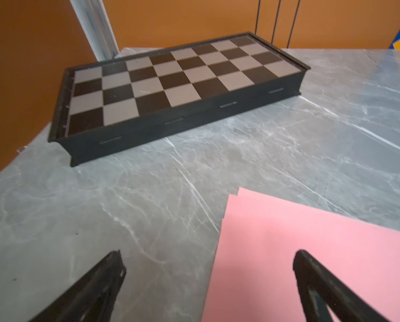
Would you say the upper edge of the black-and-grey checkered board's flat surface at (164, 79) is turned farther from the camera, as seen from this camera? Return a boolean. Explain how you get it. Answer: Normal (right, down, forward): x=-0.07, y=-0.64, z=-0.77
Result: true
